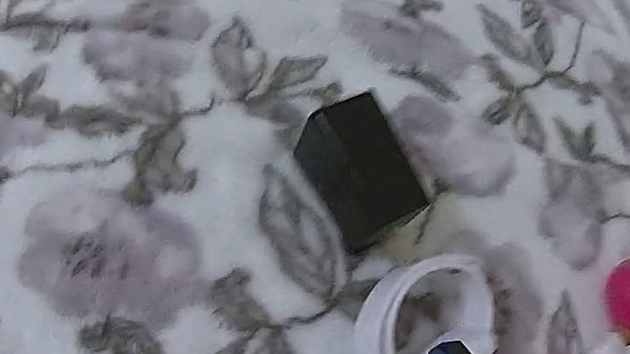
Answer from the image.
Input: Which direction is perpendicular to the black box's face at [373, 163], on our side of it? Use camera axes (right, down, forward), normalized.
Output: x=0.24, y=-0.34, z=-0.91
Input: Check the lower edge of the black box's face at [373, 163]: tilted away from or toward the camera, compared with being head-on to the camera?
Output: toward the camera
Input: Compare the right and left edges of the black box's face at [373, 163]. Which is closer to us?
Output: the left edge
